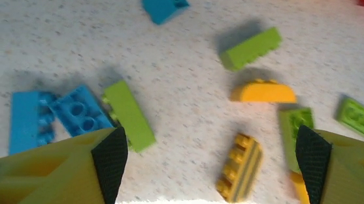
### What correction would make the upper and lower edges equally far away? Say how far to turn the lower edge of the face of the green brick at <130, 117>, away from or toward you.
turn it toward me by 5°

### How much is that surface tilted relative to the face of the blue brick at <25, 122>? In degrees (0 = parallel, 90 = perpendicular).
0°

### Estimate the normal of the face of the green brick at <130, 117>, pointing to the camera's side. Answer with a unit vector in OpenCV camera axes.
x=0.16, y=0.04, z=-0.99

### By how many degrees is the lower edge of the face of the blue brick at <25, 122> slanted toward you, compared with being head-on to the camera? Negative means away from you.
-5

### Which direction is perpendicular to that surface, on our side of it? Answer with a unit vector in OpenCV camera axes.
x=0.16, y=0.03, z=-0.99

